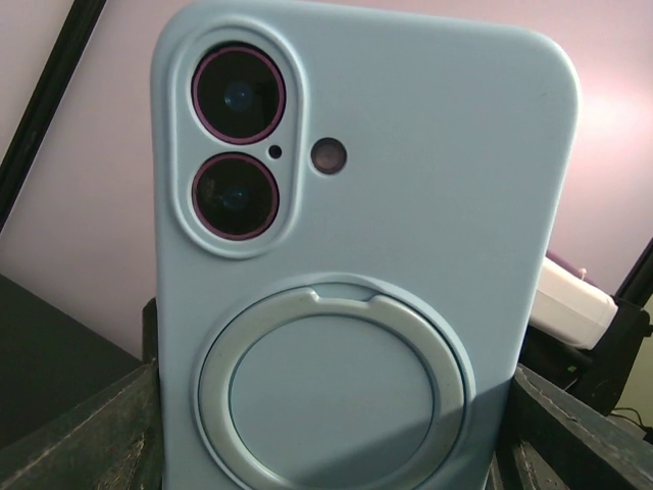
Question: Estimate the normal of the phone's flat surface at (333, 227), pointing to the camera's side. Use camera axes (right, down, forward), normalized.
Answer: (0.00, 0.22, -0.98)

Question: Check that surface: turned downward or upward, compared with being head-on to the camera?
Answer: down

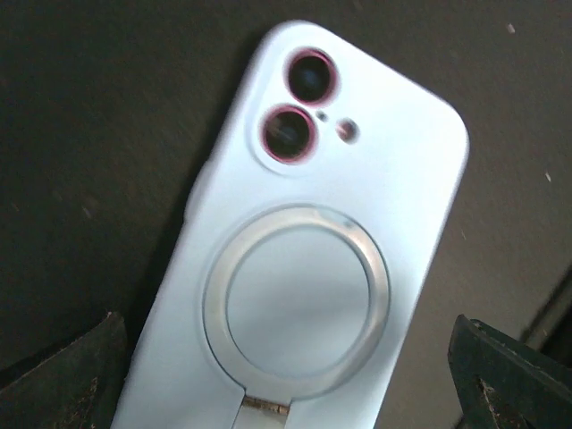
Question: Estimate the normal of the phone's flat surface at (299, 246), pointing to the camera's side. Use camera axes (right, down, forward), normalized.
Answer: (0.24, 0.01, -0.97)

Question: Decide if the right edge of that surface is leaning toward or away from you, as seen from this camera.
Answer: away

